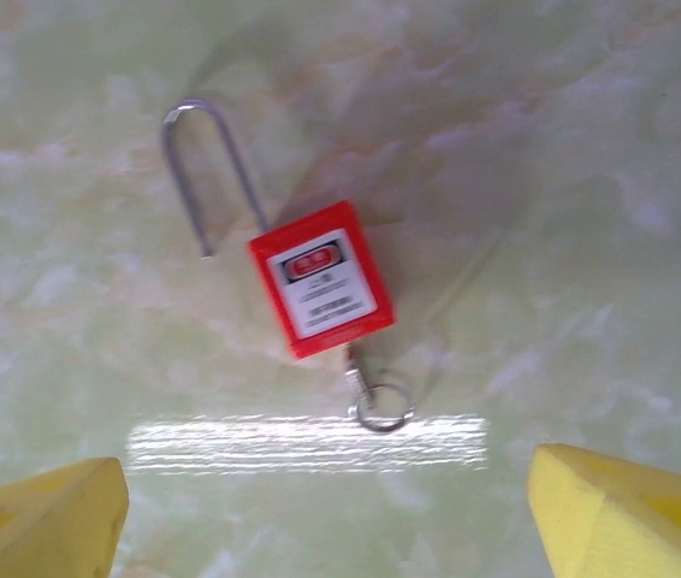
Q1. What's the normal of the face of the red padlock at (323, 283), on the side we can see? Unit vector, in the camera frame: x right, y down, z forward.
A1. (-0.09, 0.08, -0.99)

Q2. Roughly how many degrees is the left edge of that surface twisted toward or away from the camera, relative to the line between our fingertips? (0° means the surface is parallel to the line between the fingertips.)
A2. away from the camera by 7°

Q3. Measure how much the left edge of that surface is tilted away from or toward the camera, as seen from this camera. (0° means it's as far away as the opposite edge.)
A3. away from the camera by 7°

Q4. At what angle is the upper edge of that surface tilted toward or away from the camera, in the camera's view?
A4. toward the camera by 4°

